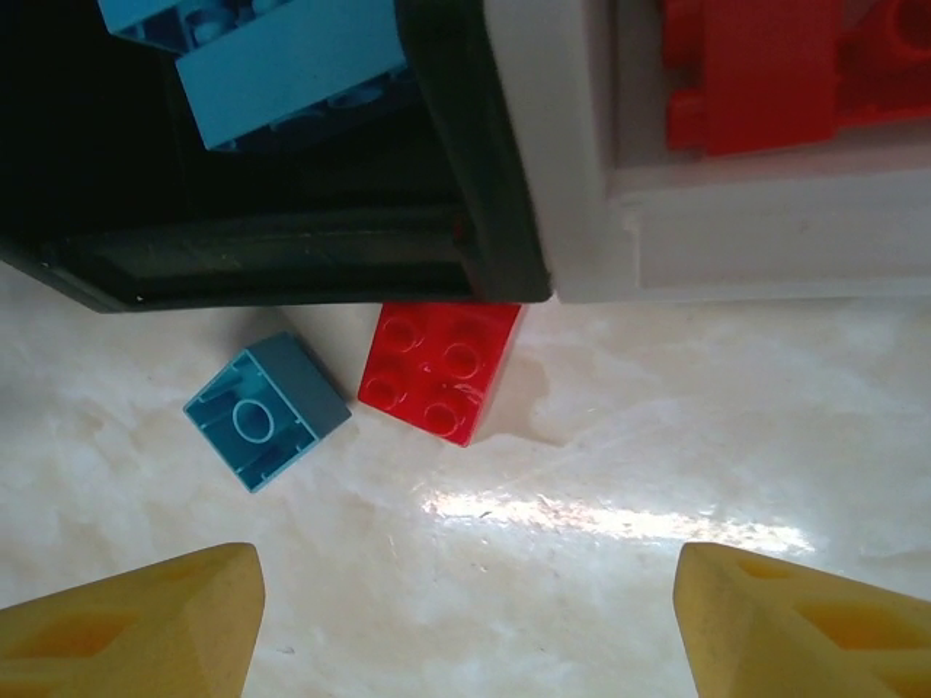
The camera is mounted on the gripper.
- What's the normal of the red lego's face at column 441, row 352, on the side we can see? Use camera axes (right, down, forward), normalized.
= [-0.32, 0.22, -0.92]
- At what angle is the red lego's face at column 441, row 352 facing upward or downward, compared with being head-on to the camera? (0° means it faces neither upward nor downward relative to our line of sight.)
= Downward by 14 degrees.
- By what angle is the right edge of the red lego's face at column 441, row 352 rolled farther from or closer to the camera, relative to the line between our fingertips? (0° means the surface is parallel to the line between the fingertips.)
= Closer to the camera by 19 degrees.
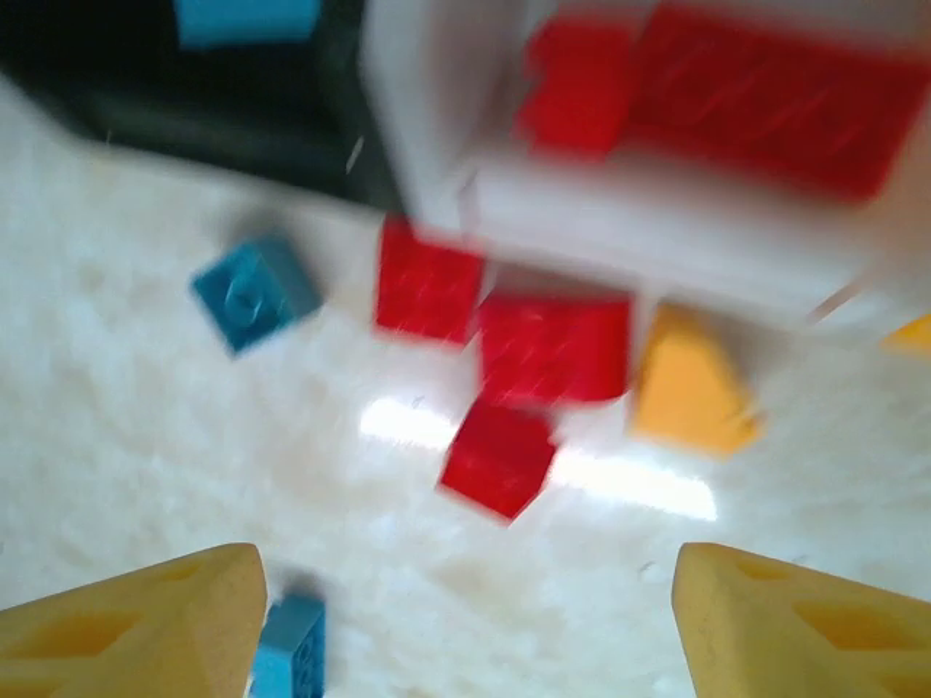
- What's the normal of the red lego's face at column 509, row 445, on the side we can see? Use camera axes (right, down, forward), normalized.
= [0.16, -0.54, -0.83]
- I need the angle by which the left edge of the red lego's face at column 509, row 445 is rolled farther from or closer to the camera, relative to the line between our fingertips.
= Closer to the camera by 9 degrees.
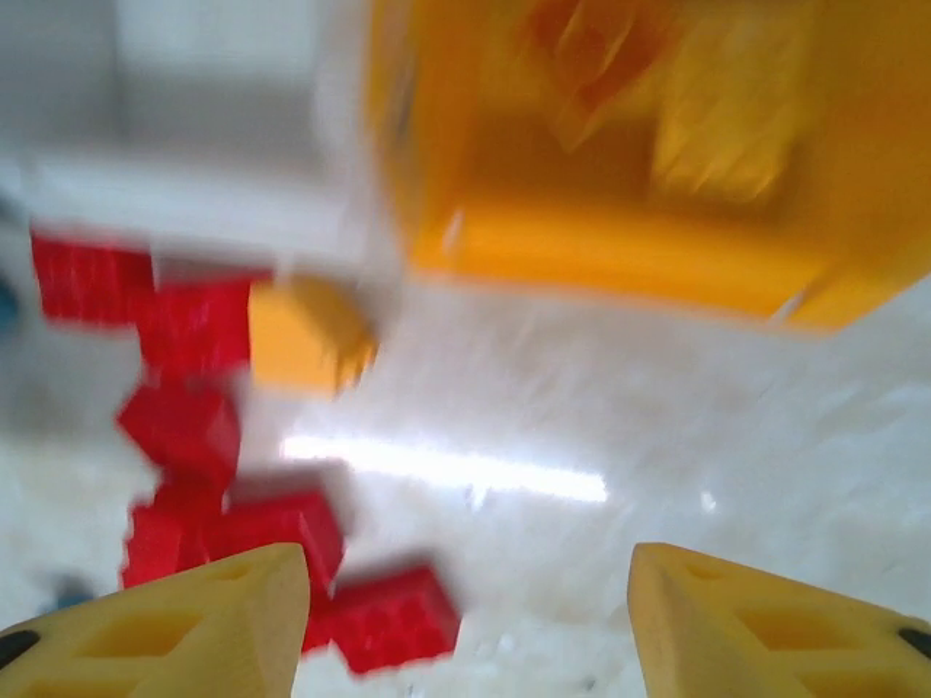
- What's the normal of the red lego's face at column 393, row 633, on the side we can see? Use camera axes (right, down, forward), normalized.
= [-0.17, 0.27, -0.95]
